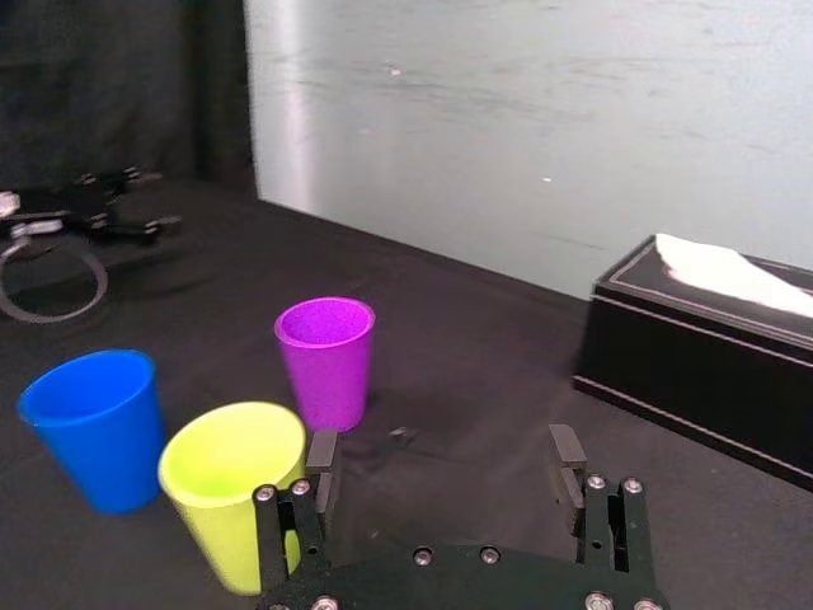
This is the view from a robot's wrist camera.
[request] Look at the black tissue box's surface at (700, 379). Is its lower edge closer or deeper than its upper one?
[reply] Deeper
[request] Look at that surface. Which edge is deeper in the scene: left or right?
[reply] The left edge
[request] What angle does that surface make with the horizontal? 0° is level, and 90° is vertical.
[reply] 89°
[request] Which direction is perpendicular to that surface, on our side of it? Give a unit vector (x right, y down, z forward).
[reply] (-0.66, 0.39, -0.64)
